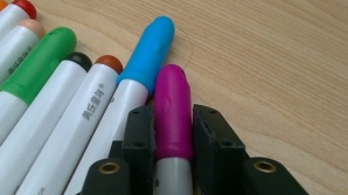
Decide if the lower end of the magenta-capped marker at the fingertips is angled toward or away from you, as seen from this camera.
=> toward me
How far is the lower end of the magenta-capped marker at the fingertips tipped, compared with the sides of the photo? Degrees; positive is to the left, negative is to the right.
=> -3
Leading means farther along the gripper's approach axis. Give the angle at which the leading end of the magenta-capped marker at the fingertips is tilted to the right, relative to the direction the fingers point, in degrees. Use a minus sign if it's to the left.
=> 0
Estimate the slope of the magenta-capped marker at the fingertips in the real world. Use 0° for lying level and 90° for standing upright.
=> 5 deg
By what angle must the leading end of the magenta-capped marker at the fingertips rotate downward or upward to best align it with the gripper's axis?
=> turn it 36 deg downward
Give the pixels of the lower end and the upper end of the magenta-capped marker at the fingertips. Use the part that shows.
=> (x=176, y=159) and (x=170, y=64)
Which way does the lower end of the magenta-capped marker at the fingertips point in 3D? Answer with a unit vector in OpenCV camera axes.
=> x=0.05, y=0.78, z=-0.62
